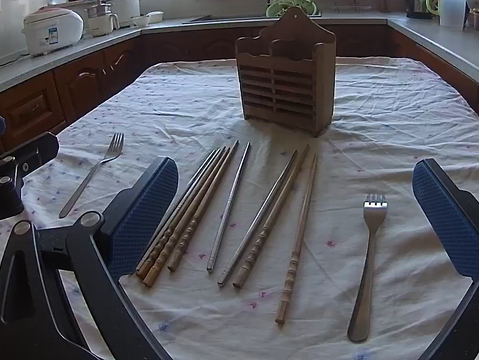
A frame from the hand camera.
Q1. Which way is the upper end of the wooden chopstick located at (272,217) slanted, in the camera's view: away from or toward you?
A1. away

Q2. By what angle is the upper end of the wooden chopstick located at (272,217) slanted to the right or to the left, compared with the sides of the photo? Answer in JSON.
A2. {"direction": "right", "degrees": 27}

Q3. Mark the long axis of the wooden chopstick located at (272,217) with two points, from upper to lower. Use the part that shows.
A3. (307,145) and (235,287)

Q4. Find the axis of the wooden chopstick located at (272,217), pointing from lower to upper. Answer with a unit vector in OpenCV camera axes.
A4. [0.43, -0.59, 0.68]

